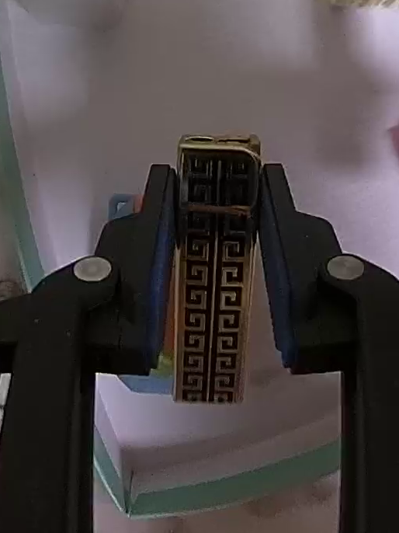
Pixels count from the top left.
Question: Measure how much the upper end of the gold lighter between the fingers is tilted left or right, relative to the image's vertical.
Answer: right by 3 deg

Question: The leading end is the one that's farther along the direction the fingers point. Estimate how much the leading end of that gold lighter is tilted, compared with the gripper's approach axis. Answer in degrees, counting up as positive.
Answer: 66

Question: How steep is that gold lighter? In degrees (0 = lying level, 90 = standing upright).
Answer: 13 deg

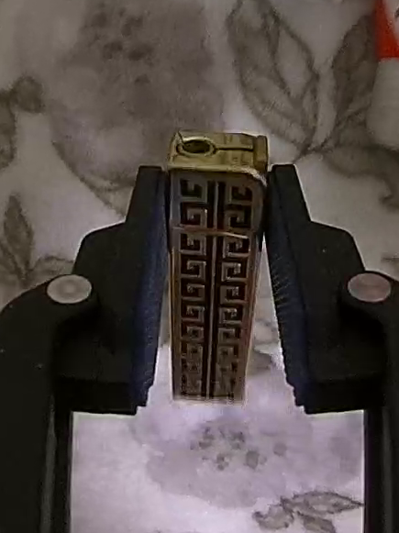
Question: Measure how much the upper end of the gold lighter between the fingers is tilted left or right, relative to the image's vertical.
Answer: right by 3 deg

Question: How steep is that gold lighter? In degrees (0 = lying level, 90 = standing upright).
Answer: 27 deg

